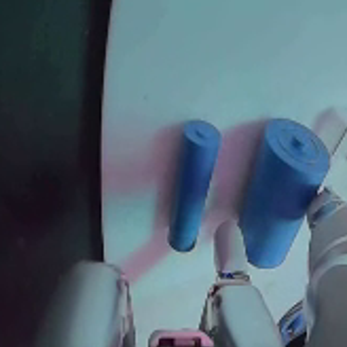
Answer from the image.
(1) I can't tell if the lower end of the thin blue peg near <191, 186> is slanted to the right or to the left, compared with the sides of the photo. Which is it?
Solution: Left.
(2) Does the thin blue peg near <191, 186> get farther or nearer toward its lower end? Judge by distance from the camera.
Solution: Farther.
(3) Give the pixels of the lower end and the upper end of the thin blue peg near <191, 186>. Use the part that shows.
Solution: <180, 251> and <204, 121>
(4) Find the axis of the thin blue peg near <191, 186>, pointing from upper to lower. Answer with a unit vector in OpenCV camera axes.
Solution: [-0.13, 0.78, 0.61]
